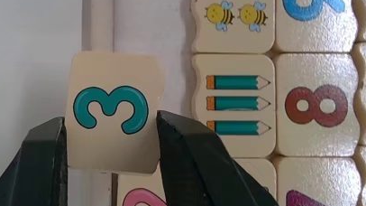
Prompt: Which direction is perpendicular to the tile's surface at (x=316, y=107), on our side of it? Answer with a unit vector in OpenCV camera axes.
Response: [0.25, 0.00, -0.97]

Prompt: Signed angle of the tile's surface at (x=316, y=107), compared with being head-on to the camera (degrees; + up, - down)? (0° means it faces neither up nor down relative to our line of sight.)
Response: 0

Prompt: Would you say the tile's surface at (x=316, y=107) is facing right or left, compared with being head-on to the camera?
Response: Right.

